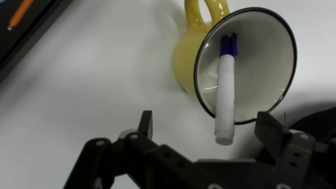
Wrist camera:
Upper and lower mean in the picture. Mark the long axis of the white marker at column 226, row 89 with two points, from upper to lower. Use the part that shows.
column 229, row 33 and column 223, row 145
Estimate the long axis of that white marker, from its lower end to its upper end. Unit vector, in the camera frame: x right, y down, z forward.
(0.22, -0.79, 0.57)
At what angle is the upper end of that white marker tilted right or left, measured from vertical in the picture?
3° right
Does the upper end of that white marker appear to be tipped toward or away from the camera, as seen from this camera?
Away from the camera
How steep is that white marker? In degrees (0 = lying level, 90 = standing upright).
44°
